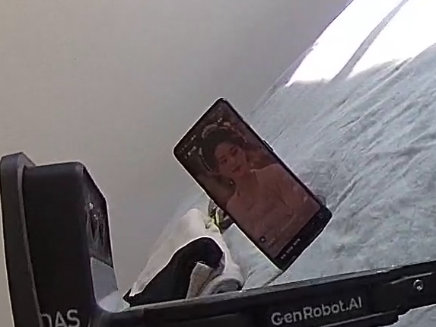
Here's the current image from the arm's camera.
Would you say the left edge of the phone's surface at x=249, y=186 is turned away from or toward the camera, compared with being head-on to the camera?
away from the camera

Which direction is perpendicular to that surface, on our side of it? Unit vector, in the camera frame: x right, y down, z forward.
x=-0.25, y=-0.02, z=-0.97

